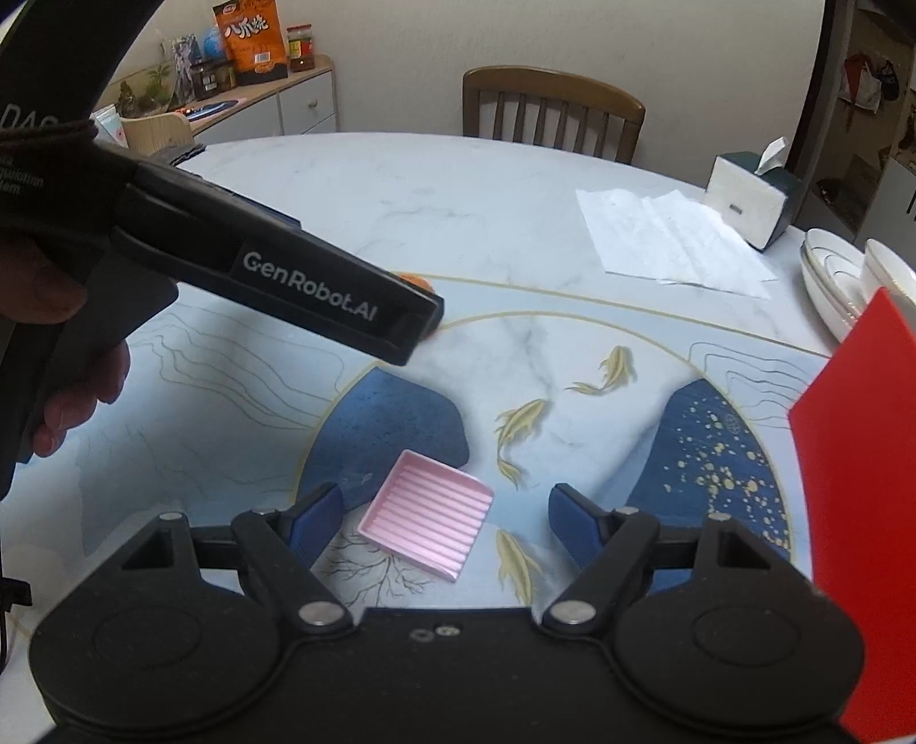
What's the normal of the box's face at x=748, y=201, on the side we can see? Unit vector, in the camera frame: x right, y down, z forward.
[-0.78, 0.44, -0.44]

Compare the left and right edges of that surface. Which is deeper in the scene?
left

